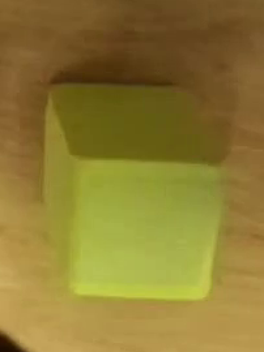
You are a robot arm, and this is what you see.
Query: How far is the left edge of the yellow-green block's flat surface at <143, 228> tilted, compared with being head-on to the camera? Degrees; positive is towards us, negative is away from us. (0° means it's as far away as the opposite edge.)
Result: 5
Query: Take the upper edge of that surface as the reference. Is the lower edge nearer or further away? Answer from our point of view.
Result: Further away.
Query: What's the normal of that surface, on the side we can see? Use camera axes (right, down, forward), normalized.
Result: (0.06, 0.54, -0.84)
